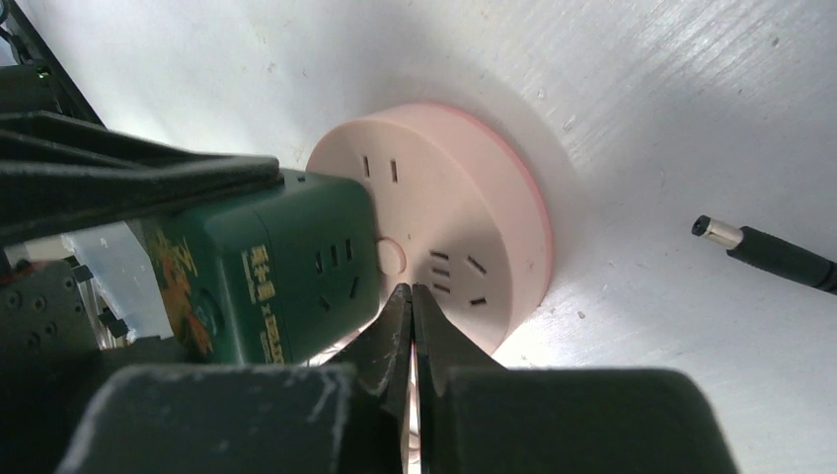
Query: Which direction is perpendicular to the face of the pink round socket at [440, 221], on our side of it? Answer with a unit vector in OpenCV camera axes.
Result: (-0.61, 0.37, -0.70)
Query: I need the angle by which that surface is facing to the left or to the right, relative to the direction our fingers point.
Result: to the left by 40°
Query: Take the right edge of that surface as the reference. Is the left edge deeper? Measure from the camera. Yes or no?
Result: yes
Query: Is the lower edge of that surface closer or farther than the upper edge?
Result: farther
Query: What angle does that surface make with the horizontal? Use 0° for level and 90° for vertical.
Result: 2°
